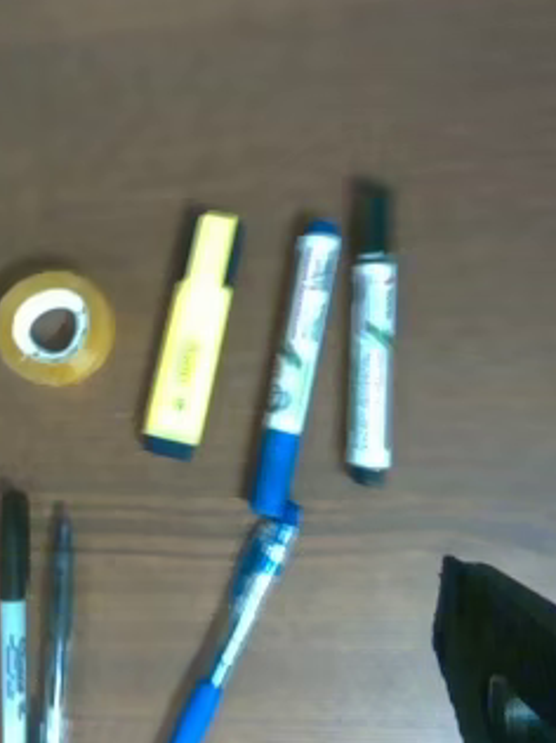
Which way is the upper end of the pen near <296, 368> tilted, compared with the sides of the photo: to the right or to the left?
to the right
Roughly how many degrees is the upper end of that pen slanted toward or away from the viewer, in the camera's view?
away from the viewer by 7°
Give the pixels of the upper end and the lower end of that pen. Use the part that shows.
<327, 221> and <264, 516>
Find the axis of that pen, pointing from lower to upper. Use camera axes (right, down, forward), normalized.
x=0.21, y=-0.97, z=0.11
